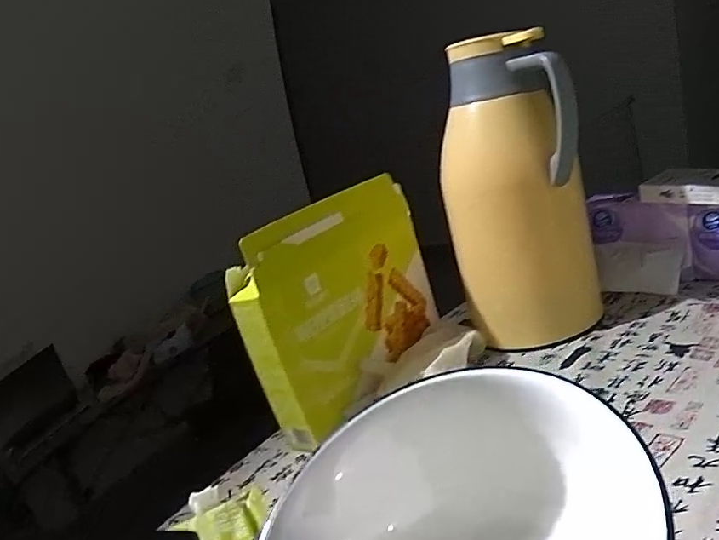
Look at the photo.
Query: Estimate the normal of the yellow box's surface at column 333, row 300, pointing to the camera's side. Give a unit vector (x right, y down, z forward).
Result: [0.69, -0.12, -0.71]
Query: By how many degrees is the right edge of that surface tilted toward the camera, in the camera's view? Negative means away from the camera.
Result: -41
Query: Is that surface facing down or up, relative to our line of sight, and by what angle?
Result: 8 degrees up
